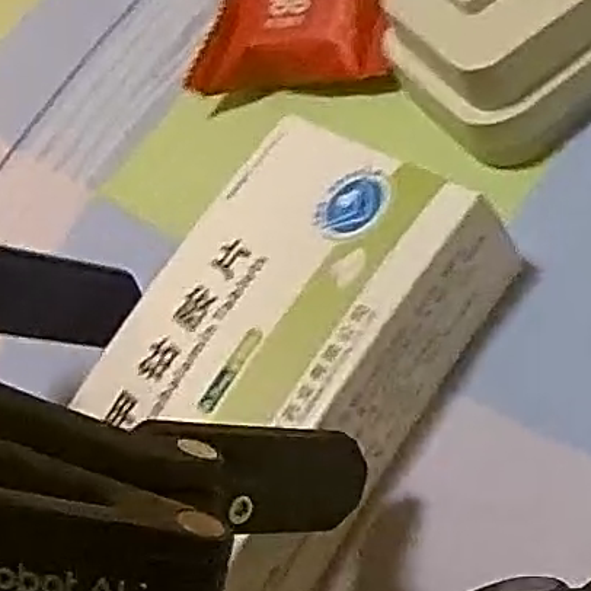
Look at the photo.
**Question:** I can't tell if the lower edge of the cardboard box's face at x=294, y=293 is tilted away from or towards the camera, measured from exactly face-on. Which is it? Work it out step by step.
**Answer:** Normal (right, down, forward): x=-0.50, y=-0.56, z=-0.66
Result: Towards the camera

